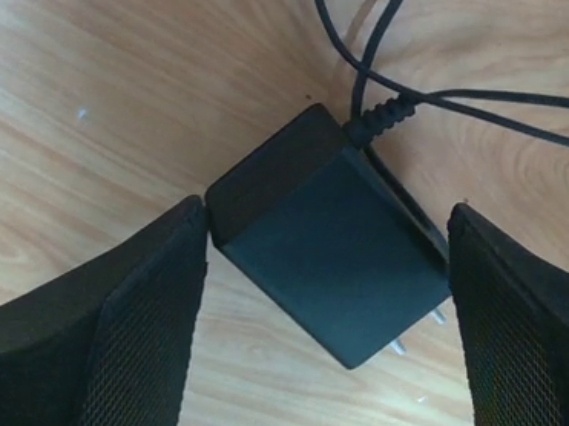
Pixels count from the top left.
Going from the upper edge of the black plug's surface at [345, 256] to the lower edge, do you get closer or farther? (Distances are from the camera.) Farther.
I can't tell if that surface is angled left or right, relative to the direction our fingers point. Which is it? Right.
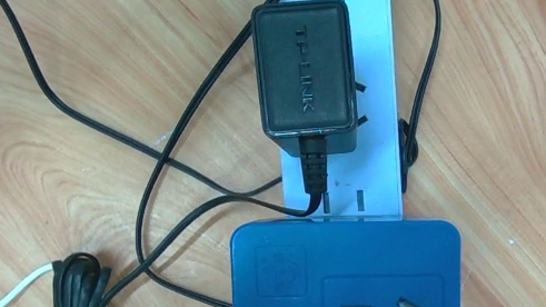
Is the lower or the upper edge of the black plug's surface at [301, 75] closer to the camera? Lower.
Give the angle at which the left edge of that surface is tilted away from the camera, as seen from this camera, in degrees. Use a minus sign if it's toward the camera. 2
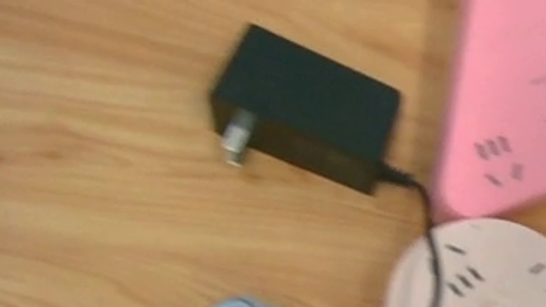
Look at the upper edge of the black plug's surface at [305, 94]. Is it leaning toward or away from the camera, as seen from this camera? Away.
